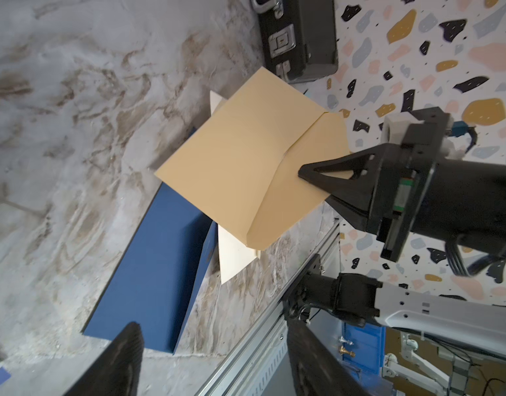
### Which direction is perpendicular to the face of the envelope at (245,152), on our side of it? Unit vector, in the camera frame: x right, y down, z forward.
(0.34, -0.33, -0.88)

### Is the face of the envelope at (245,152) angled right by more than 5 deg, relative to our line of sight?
Yes

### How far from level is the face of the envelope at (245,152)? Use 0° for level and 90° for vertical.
40 deg

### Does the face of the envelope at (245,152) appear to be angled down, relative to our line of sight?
No

